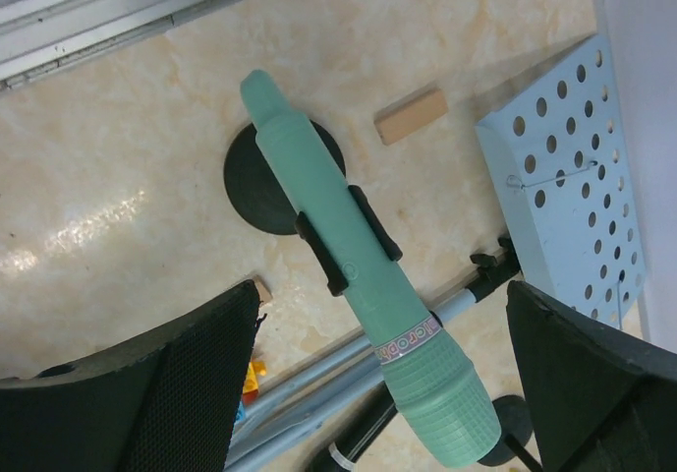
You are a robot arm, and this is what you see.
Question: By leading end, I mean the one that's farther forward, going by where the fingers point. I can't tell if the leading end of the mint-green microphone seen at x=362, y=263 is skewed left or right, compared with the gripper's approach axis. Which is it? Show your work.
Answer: Ends: upper x=251, y=73; lower x=478, y=459
Axis, lower to upper (right, down, forward): [-0.49, -0.85, 0.19]
Fingers: [0.07, -0.76, 0.64]
Result: left

